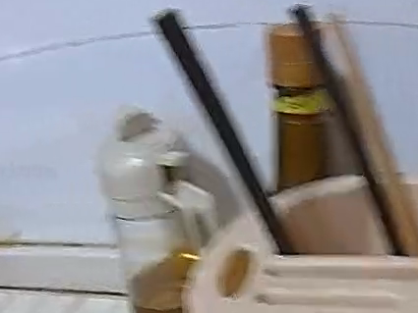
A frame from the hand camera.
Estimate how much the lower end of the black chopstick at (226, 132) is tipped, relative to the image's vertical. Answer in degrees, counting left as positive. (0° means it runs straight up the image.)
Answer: -27
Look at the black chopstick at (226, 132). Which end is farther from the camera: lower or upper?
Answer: lower
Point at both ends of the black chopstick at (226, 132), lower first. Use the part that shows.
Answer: (288, 256) and (162, 11)
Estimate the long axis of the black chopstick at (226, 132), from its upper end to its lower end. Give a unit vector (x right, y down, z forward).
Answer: x=0.44, y=0.82, z=0.37
